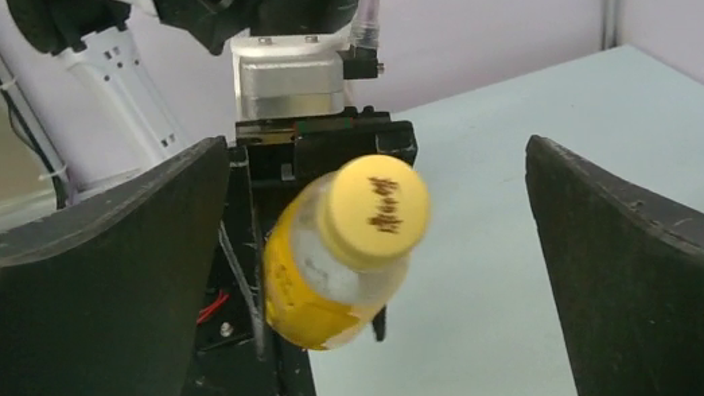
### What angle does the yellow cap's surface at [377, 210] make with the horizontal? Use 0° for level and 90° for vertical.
35 degrees

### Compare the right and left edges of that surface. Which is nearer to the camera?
Left

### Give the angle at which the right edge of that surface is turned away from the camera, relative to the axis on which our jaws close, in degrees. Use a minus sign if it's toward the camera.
10

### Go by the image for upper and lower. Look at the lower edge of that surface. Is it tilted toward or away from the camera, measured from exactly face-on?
Toward

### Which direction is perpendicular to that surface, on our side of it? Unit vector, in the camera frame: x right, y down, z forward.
(0.12, -0.32, -0.94)

